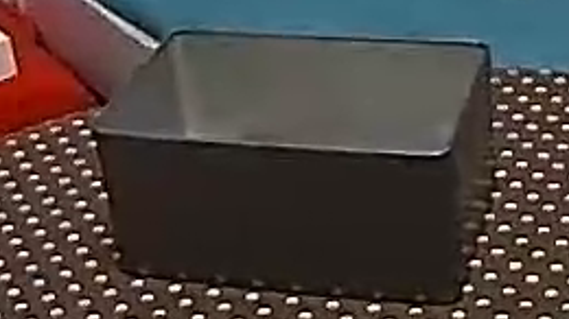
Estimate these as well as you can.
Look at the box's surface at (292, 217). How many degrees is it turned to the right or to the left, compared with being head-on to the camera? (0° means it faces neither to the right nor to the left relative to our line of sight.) 20° left
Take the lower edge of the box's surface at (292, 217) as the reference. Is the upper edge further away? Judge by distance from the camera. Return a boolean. false
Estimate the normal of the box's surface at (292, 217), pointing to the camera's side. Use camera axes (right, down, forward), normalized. x=-0.29, y=0.51, z=-0.81
